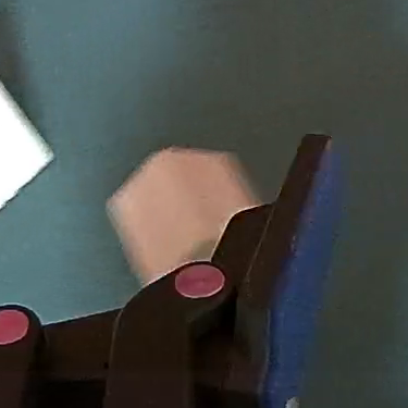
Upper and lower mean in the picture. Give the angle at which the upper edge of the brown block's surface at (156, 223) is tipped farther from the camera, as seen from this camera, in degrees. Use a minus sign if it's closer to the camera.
2
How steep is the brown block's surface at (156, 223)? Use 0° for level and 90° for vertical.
39°
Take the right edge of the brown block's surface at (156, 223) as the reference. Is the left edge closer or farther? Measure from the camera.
farther
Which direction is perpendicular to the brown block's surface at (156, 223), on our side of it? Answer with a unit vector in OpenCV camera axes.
[-0.60, -0.04, -0.80]
